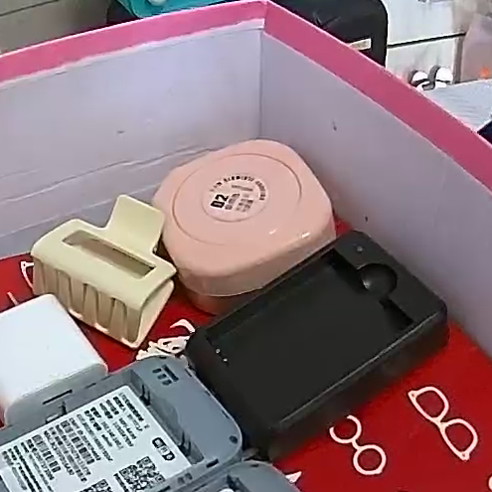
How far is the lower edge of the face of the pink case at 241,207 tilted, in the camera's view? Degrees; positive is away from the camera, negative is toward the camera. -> -42
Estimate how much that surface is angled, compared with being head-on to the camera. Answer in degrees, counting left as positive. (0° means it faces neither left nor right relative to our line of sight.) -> 11
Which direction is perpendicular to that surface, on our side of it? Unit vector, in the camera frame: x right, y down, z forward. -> (-0.13, -0.62, -0.77)
